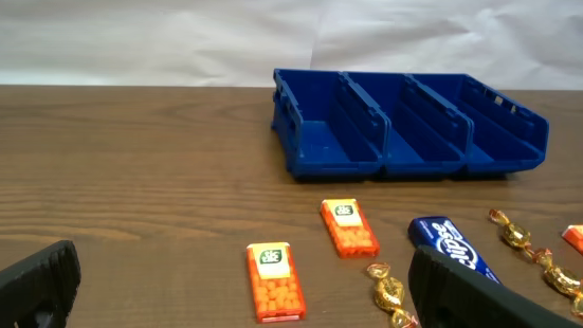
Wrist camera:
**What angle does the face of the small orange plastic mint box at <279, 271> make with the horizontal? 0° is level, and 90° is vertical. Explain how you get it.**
Normal (right, down, forward): x=0.13, y=-0.77, z=-0.62
Up: x=0.14, y=-0.81, z=-0.57
Result: 4°.

